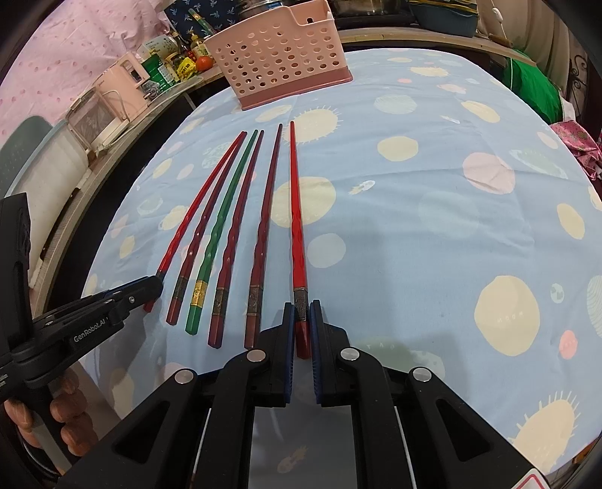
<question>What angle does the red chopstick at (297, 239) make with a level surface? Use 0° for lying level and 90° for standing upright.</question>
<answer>0 deg</answer>
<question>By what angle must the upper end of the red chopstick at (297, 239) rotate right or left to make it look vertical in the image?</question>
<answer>Turn it right by 3 deg</answer>
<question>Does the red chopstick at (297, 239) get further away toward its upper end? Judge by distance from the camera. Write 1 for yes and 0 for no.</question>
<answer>1</answer>
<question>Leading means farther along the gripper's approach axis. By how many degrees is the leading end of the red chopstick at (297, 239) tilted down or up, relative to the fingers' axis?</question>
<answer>Up by 44 deg</answer>
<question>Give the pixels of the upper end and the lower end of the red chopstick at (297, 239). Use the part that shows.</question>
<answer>(291, 121) and (304, 358)</answer>
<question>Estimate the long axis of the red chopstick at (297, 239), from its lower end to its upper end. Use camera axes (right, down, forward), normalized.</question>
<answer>[-0.05, -0.83, 0.55]</answer>
